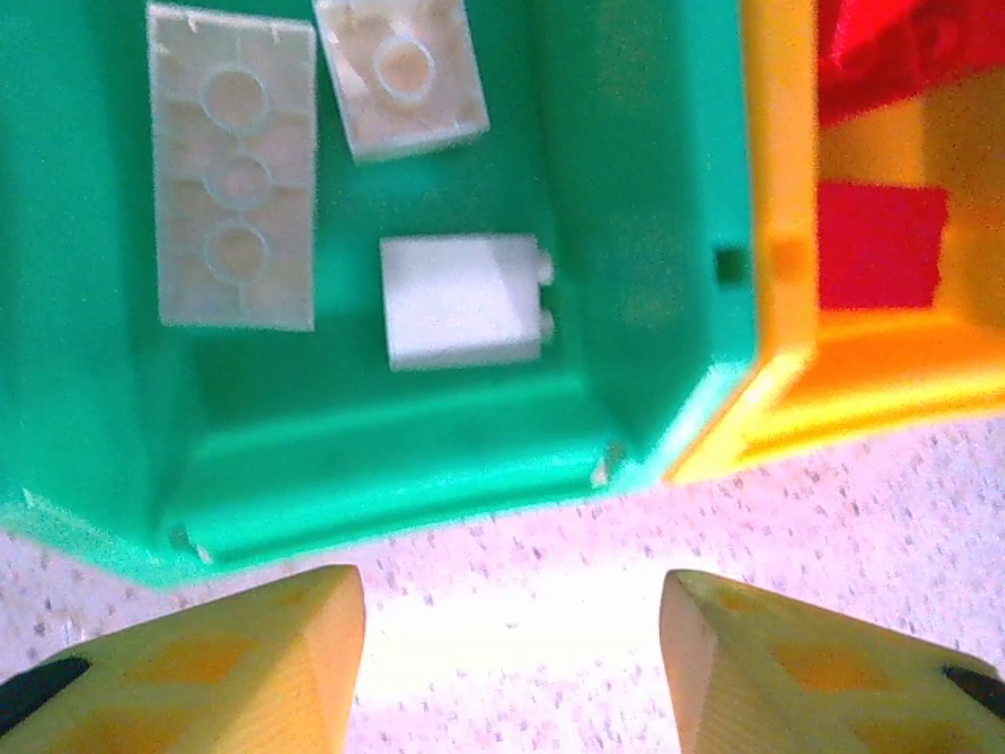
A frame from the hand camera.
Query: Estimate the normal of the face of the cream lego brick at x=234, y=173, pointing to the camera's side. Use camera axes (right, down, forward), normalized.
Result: (0.26, 0.15, -0.95)
